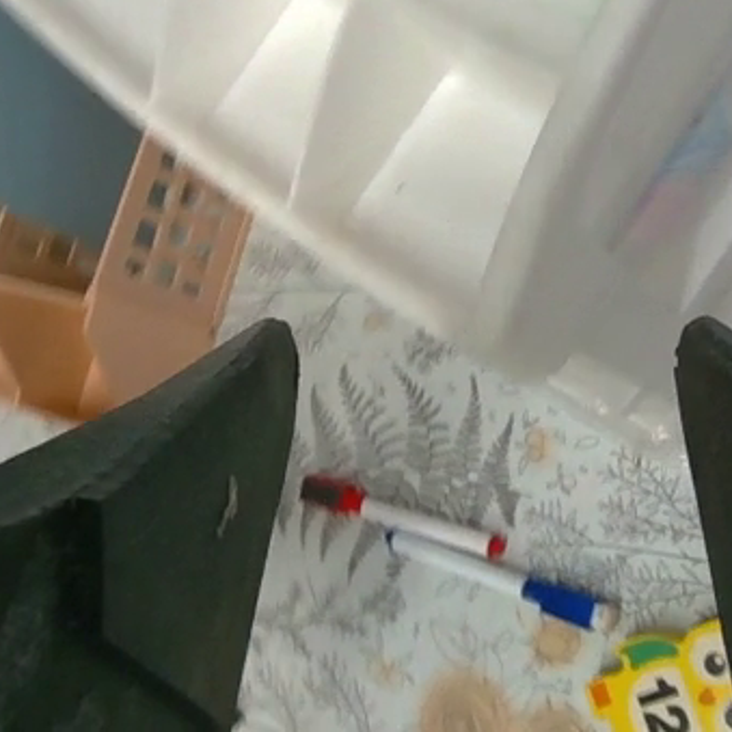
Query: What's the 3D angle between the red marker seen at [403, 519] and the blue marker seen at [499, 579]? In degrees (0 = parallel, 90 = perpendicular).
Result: 6°
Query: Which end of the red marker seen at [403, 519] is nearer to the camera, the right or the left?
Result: the right end
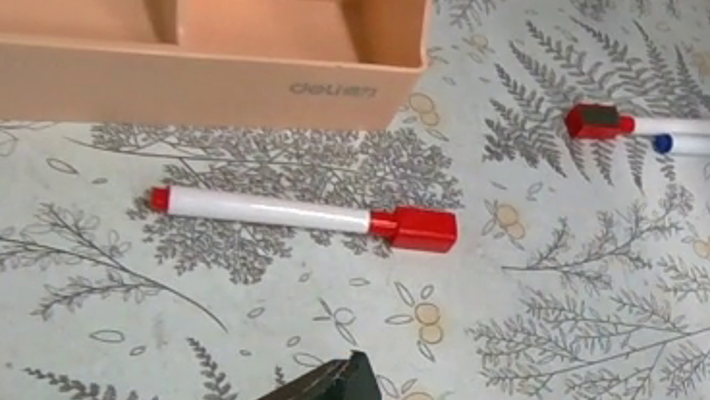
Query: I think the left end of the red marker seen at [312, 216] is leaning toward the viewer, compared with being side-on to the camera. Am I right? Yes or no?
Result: yes
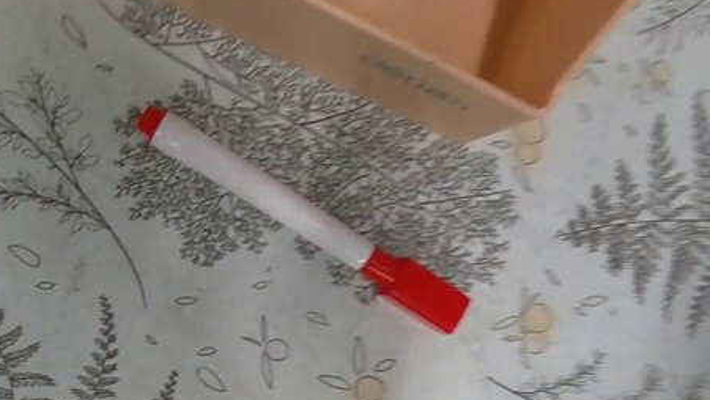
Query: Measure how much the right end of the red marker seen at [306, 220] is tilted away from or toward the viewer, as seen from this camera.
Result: away from the viewer by 8°
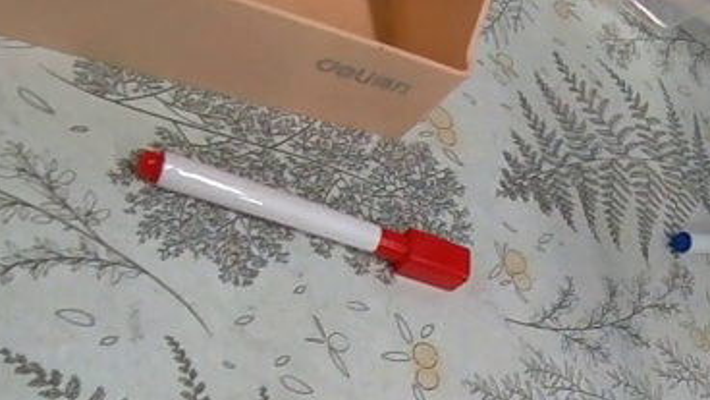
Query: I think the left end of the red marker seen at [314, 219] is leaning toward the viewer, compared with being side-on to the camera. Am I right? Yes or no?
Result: yes
